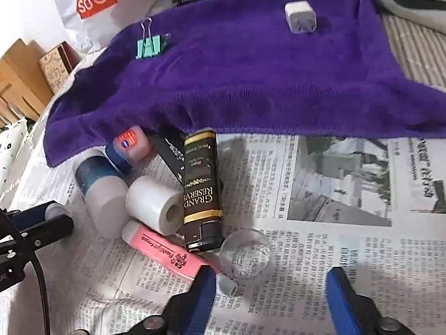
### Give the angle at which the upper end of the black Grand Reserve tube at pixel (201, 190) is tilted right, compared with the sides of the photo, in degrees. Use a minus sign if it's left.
-1

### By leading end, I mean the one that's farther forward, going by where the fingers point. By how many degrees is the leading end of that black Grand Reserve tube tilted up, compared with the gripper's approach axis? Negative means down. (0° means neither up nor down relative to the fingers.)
50

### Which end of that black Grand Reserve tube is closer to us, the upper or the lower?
Lower

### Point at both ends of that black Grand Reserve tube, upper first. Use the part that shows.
(201, 128) and (204, 252)

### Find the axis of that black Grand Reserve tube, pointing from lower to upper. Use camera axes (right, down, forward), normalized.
(-0.05, -0.83, 0.56)

